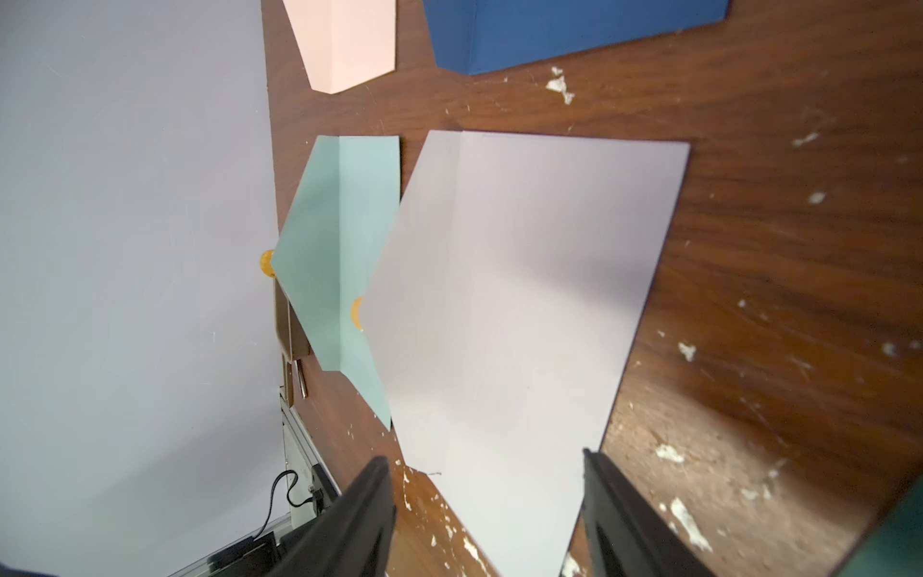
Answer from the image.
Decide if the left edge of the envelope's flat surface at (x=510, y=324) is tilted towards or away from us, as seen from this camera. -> away from us
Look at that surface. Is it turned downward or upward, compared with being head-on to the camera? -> downward
